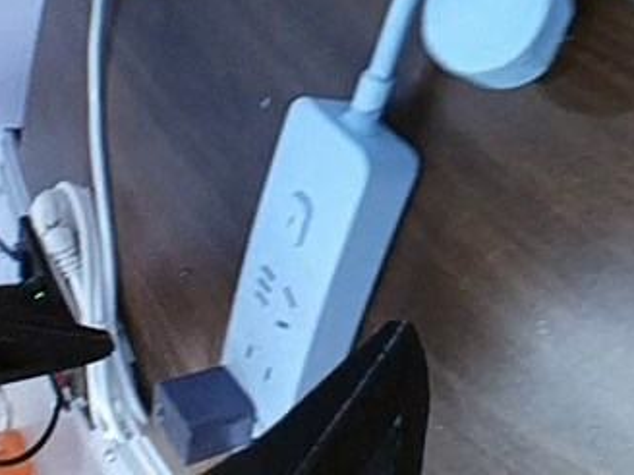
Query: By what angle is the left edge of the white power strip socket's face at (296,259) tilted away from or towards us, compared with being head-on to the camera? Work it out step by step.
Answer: Normal (right, down, forward): [-0.77, 0.14, -0.62]
Result: away by 53°
